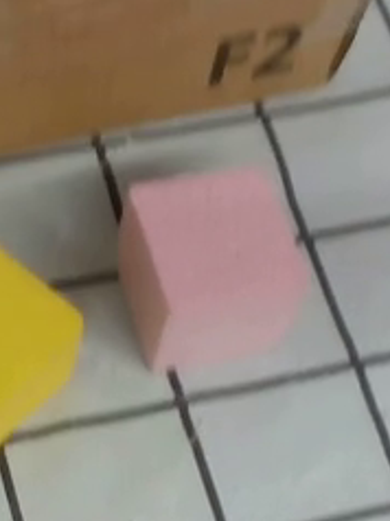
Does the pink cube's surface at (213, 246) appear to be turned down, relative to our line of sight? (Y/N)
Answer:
N
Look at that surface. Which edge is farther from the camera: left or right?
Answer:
Right
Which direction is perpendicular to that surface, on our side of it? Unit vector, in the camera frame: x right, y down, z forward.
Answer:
(0.17, -0.51, -0.84)
